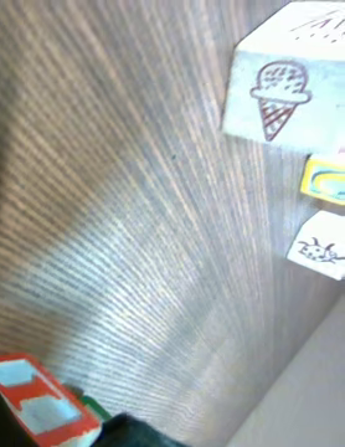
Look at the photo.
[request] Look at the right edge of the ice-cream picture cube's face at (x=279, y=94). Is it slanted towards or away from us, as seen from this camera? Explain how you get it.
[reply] Normal (right, down, forward): [-0.59, 0.59, -0.55]
Result: Towards.
